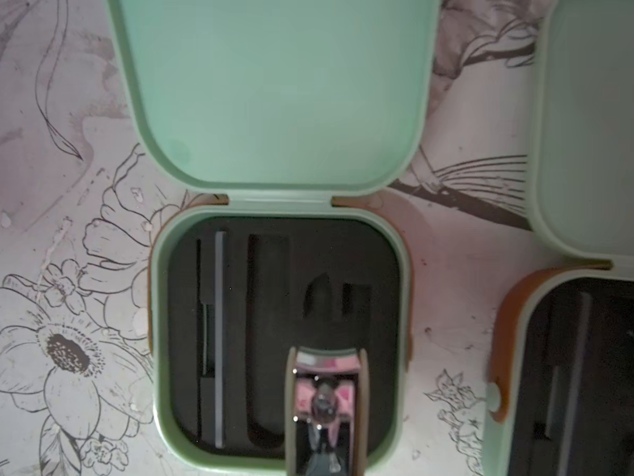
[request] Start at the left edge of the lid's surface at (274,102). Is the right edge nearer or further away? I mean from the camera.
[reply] Nearer
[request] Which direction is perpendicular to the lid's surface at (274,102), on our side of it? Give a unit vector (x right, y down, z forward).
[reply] (-0.10, 0.30, -0.95)
